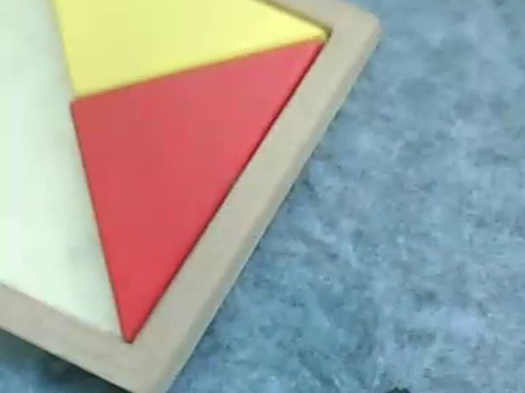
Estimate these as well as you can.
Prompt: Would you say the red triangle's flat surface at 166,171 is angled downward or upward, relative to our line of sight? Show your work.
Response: Normal (right, down, forward): (-0.24, -0.42, -0.88)
Result: up

